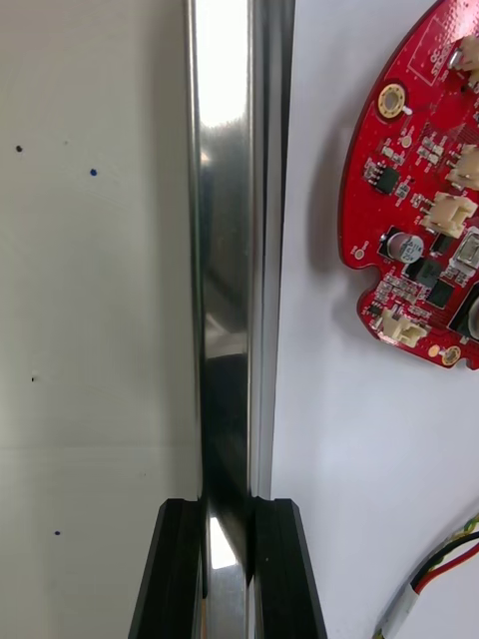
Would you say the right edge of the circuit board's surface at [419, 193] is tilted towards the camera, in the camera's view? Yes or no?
no
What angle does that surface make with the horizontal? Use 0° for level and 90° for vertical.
2 deg
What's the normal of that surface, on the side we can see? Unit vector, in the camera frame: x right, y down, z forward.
[0.13, 0.32, -0.94]
